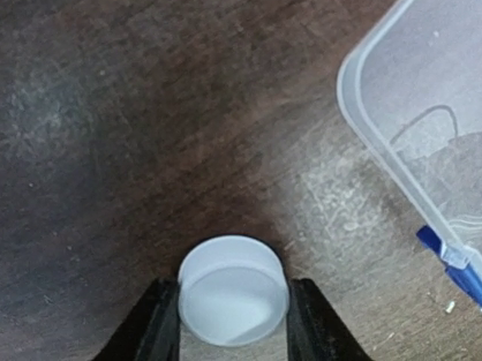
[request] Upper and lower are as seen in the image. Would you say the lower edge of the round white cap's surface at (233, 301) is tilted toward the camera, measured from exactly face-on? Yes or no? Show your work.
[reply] Normal (right, down, forward): [0.08, 0.27, -0.96]
Result: No.
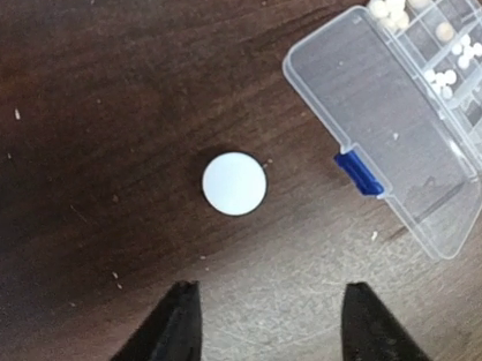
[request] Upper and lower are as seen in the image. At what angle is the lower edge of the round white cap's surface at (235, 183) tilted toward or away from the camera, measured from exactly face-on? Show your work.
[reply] Normal (right, down, forward): [0.11, 0.01, -0.99]
Result: 1 degree away.
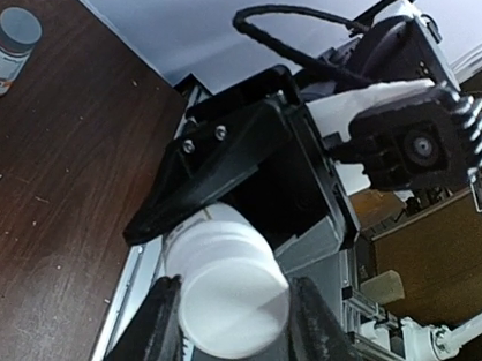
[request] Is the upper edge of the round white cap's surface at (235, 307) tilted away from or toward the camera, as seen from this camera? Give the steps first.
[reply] Normal (right, down, forward): [0.07, 0.13, -0.99]
Result: Toward.
